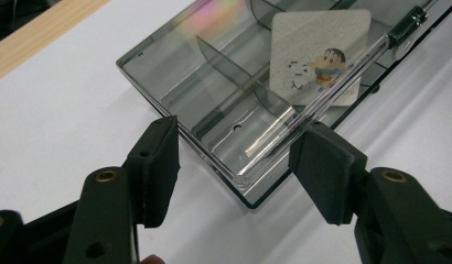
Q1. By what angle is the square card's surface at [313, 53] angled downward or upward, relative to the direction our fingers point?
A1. 1 deg down

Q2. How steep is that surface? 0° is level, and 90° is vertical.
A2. 43 deg

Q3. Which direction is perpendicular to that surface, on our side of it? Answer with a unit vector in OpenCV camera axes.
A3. [-0.10, 0.31, -0.94]

